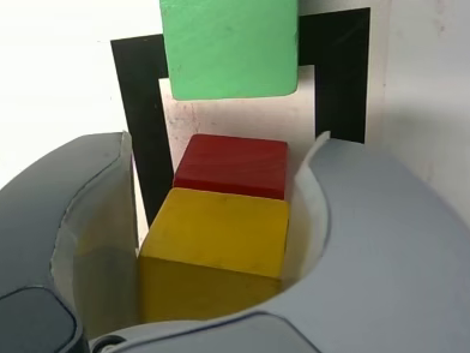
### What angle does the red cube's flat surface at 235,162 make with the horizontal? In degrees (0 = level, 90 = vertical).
88 degrees.

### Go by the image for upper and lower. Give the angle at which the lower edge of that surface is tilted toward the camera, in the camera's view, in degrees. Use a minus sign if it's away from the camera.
60

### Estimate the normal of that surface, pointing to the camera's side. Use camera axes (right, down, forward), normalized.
x=0.06, y=-0.85, z=-0.52

